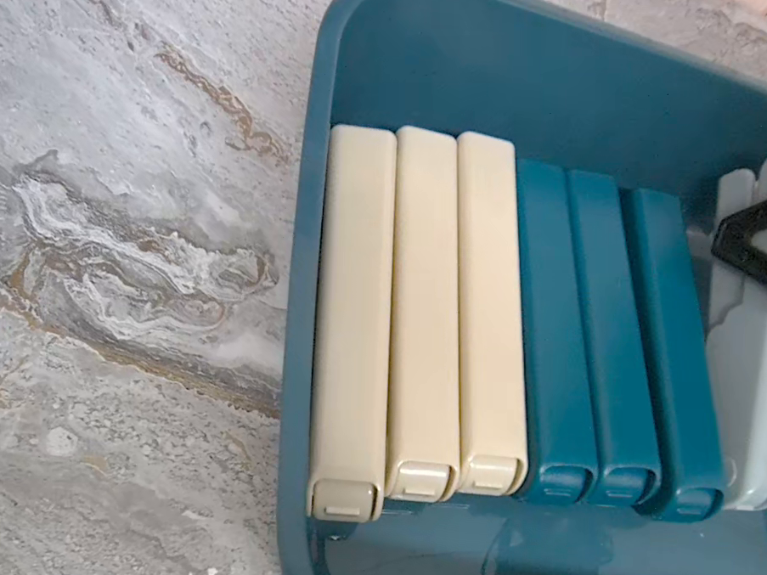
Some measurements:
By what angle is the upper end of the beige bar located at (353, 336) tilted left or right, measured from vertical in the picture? right by 3°
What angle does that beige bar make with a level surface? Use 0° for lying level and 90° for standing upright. 3°
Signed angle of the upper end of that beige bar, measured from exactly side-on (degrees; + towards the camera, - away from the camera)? -27
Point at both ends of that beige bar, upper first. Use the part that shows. (365, 127) and (343, 521)
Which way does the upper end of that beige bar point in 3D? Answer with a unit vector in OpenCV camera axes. x=0.04, y=-0.88, z=0.48
